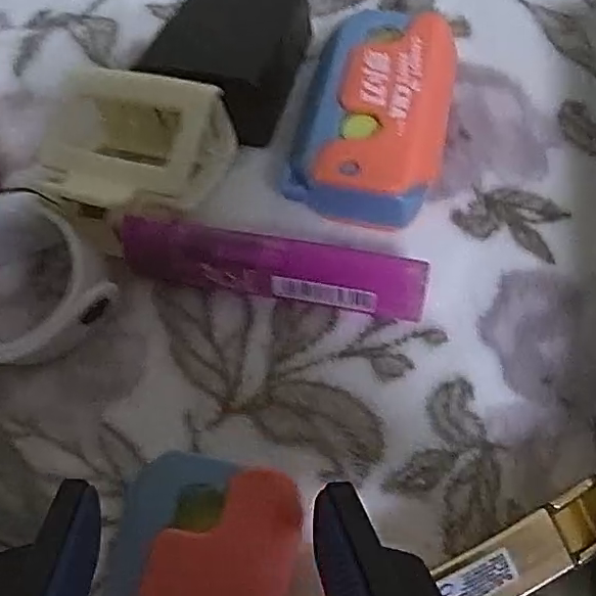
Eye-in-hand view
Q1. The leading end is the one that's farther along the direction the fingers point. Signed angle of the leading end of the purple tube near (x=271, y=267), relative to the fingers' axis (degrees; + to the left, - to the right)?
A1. 69

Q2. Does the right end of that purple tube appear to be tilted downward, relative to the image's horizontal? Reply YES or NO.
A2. YES

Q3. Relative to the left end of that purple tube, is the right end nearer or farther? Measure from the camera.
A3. Nearer.

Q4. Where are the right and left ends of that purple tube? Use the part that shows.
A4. (x=425, y=295) and (x=117, y=243)

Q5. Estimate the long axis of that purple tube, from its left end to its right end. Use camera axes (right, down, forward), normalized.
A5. [0.97, 0.17, -0.17]

